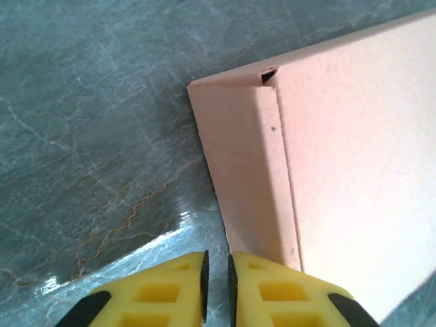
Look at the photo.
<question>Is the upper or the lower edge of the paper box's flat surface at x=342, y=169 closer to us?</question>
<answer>Upper.</answer>
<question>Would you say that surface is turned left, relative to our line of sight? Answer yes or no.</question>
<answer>No.</answer>
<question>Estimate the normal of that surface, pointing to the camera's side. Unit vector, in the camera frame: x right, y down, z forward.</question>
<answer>[0.53, 0.20, -0.82]</answer>
